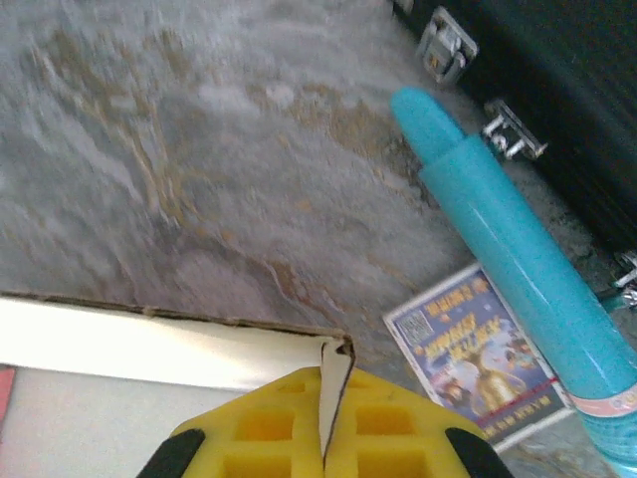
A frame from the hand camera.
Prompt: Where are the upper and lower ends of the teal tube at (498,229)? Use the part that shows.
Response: (399,90) and (616,396)

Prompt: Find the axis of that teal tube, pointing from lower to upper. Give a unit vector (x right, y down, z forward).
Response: x=-0.58, y=-0.81, z=0.00

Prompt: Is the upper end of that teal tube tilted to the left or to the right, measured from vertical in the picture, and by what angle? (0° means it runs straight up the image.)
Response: 35° left

